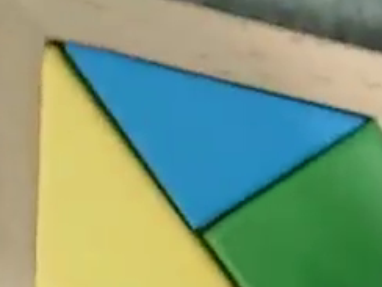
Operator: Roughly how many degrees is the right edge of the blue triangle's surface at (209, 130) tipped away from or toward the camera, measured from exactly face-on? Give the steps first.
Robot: Normal (right, down, forward): [-0.17, 0.22, -0.96]
Result: 8 degrees toward
